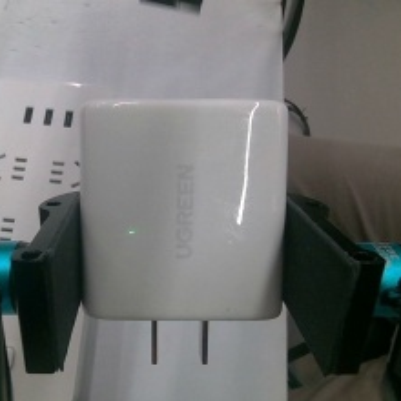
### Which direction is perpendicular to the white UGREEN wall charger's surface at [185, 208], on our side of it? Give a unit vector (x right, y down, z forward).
[0.13, 0.09, -0.99]

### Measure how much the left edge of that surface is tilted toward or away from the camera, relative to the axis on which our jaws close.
1 deg away.

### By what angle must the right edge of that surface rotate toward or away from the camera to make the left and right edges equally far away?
Turn it 5 deg toward the camera.

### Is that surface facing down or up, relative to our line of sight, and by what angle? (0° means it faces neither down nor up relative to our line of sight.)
6 deg down.

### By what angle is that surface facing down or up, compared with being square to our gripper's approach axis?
10 deg up.

